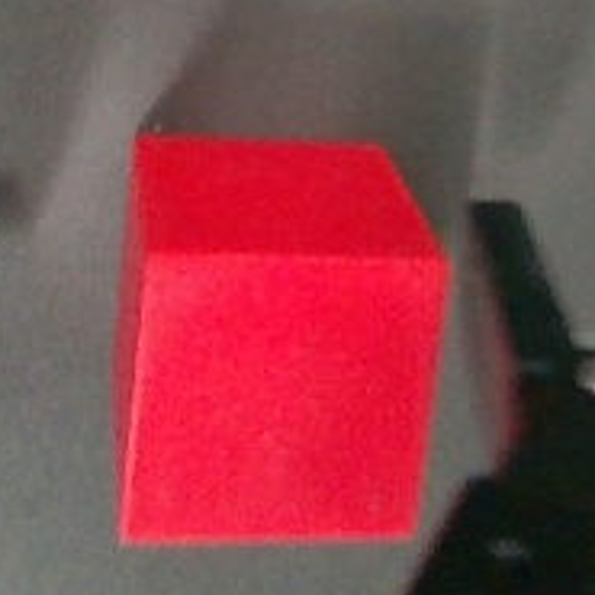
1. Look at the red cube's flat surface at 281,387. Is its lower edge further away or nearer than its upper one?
Further away.
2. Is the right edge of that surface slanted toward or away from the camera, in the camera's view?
Away.
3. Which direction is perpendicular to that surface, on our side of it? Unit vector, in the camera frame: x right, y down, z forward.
[0.18, 0.43, -0.89]
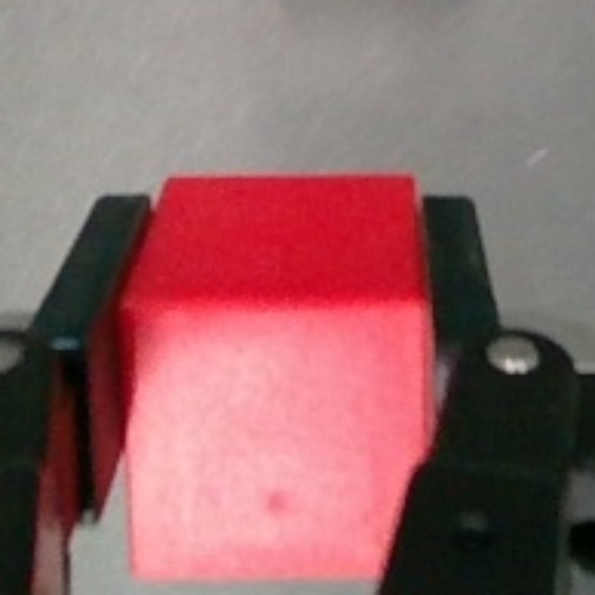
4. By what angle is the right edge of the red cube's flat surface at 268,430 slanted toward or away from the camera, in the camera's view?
Toward by 3 deg.
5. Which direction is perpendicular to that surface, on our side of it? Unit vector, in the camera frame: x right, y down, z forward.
[-0.02, 0.34, -0.94]
